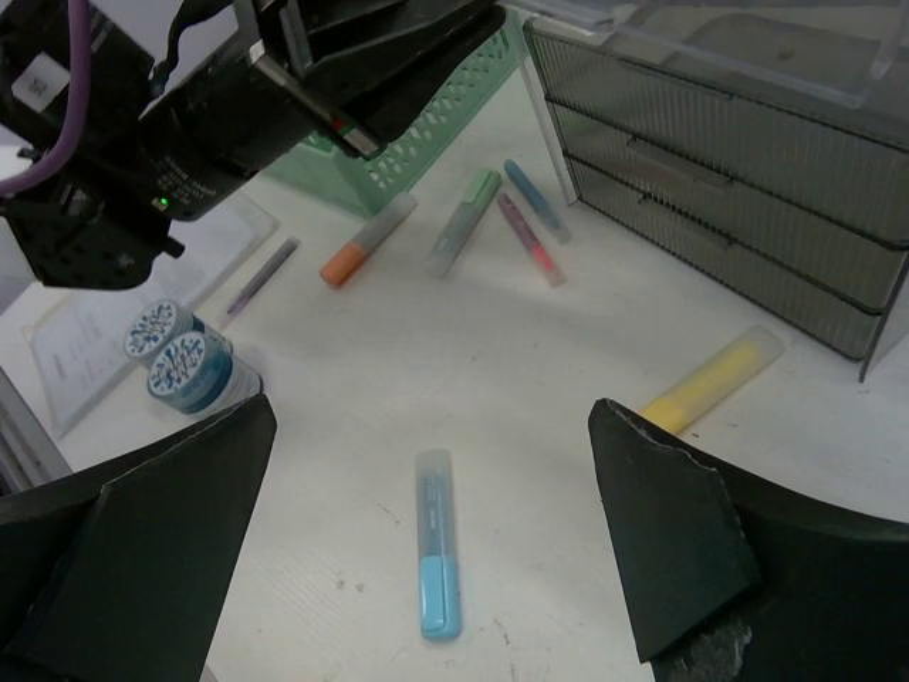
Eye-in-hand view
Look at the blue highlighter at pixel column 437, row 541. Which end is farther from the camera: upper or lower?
Upper
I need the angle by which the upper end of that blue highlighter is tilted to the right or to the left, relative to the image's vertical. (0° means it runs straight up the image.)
Left by 3 degrees
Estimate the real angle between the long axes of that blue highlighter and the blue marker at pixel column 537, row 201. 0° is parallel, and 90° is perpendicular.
19 degrees
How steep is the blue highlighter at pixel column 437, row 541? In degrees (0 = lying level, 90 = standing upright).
5 degrees
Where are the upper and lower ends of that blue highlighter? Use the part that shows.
column 433, row 450 and column 442, row 640
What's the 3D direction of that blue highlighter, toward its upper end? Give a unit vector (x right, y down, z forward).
[-0.07, -0.76, 0.64]
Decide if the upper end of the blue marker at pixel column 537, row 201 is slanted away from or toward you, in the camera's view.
Away
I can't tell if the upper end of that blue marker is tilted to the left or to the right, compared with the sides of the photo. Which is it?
Left
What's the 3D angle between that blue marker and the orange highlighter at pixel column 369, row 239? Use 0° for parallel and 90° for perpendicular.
64 degrees
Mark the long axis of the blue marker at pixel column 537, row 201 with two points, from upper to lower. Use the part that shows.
column 506, row 161 and column 567, row 241
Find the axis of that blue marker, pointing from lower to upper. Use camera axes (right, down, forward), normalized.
[-0.39, -0.74, 0.54]
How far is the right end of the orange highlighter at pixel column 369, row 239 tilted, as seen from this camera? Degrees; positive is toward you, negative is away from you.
-18
